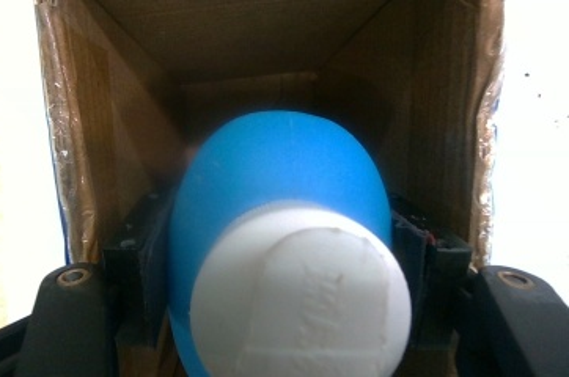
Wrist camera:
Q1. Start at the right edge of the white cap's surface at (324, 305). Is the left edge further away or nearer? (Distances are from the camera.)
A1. Nearer

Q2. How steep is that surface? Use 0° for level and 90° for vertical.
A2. 5 deg

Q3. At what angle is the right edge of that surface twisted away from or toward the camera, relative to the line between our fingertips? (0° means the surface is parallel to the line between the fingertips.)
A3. Toward the camera by 1 deg

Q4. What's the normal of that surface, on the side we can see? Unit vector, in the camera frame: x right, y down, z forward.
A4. (0.13, 0.04, -0.99)

